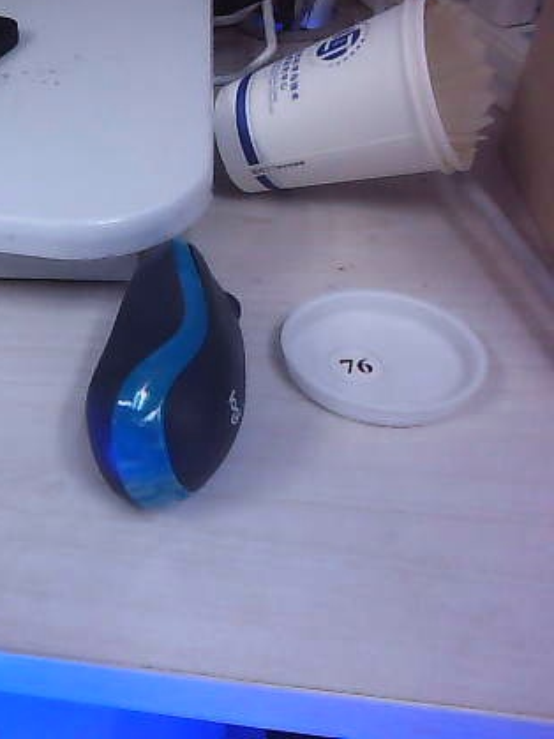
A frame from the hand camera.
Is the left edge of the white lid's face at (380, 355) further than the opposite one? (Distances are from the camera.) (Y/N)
N

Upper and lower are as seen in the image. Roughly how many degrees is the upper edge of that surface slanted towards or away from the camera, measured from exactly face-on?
away from the camera by 46°

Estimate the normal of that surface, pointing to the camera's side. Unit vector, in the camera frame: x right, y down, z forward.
[0.10, -0.70, -0.71]

